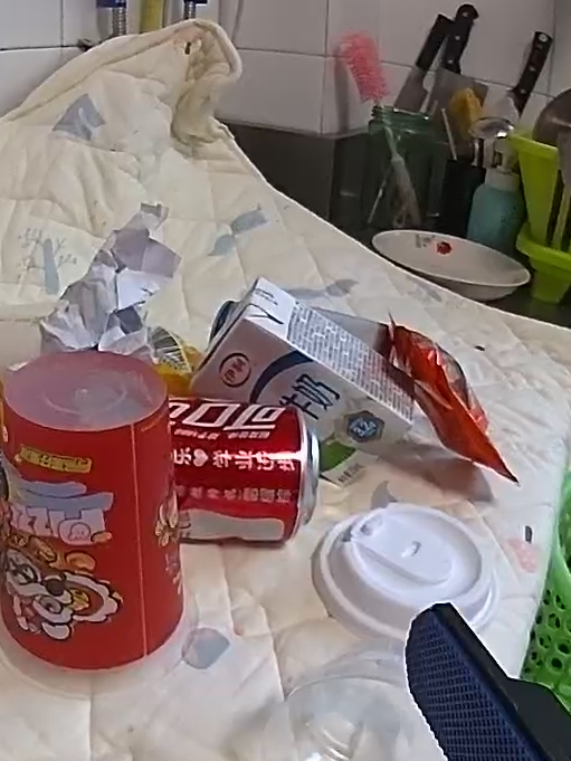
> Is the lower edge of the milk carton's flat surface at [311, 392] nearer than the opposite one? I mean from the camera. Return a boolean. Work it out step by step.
Normal (right, down, forward): [-0.15, 0.60, -0.78]
Result: False
